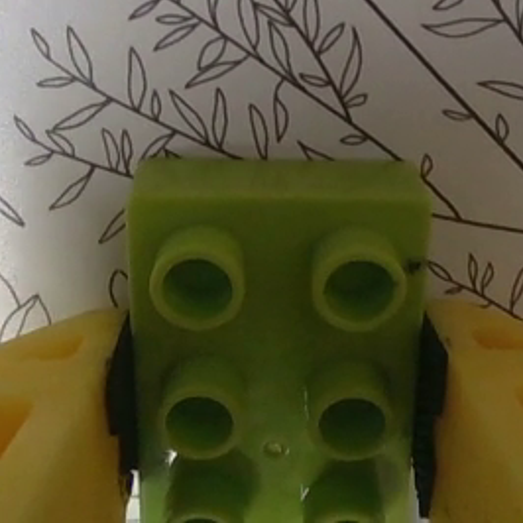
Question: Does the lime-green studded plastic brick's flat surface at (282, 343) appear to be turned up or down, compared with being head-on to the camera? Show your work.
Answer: Normal (right, down, forward): (-0.03, 0.45, -0.89)
Result: Down.

